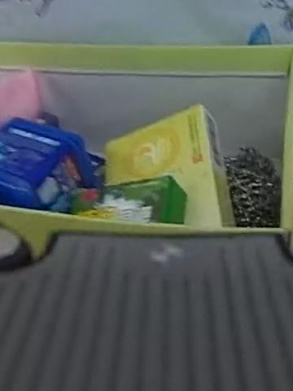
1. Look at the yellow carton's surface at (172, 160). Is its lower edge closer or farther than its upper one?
closer
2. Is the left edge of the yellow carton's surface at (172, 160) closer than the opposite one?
no
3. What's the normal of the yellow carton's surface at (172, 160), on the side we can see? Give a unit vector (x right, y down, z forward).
[-0.48, -0.55, -0.68]
